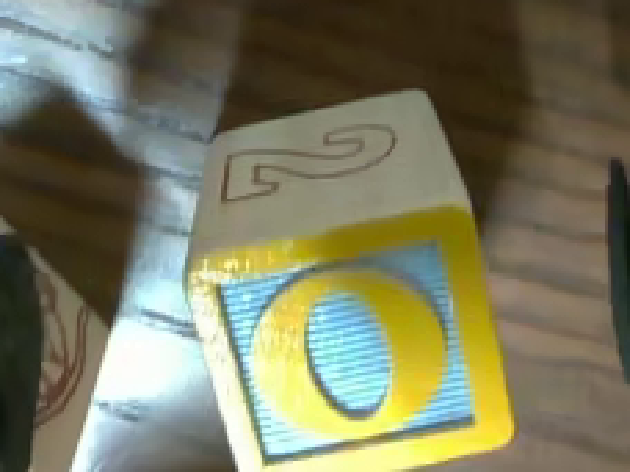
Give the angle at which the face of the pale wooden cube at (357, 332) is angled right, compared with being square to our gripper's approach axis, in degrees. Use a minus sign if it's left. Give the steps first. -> Normal (right, down, forward): [0.04, 0.49, -0.87]
Fingers: [0.00, -0.66, 0.76]
Result: 2
